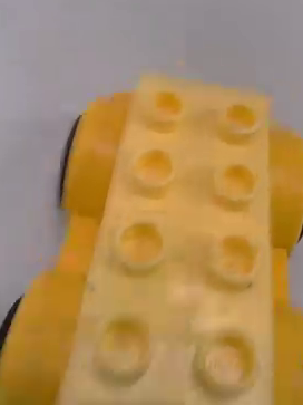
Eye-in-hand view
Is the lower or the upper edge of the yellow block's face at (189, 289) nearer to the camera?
The lower edge
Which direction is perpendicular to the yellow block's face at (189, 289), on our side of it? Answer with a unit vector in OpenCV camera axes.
(0.04, -0.49, -0.87)
